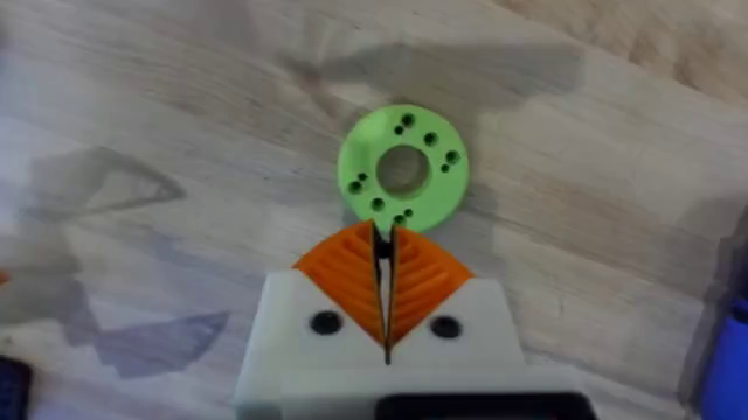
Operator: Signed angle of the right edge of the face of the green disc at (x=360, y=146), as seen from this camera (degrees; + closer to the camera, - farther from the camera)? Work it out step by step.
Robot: Normal (right, down, forward): x=0.01, y=0.30, z=-0.95
Result: 1
